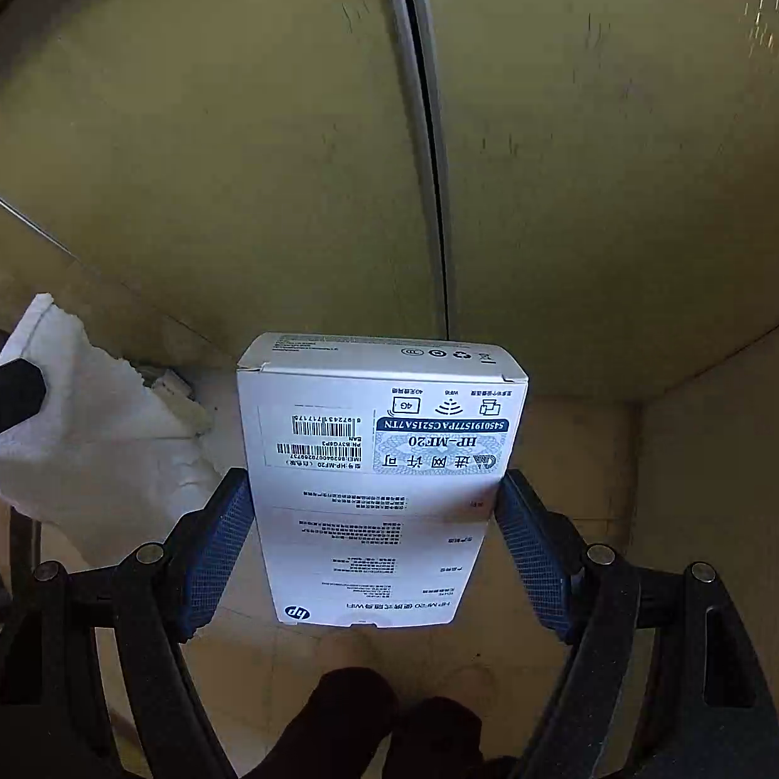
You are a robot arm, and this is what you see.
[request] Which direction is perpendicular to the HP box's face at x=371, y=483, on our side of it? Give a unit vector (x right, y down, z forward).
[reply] [0.04, 0.32, -0.95]
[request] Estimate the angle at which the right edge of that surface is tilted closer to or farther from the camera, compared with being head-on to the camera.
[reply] 0°
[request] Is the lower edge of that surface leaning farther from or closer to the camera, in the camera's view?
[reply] farther from the camera
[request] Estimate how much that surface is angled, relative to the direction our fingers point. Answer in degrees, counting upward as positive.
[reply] -2
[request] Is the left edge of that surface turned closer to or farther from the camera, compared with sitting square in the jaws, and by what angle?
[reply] 0°
